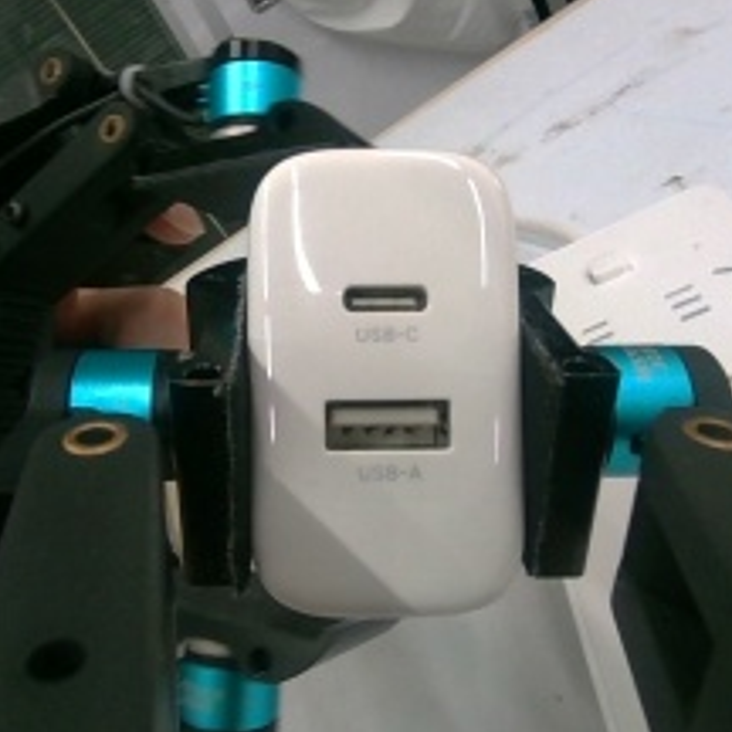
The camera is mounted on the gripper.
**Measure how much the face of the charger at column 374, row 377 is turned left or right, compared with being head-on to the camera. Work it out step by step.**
Normal (right, down, forward): (0.07, -0.01, -1.00)
Result: 4° right

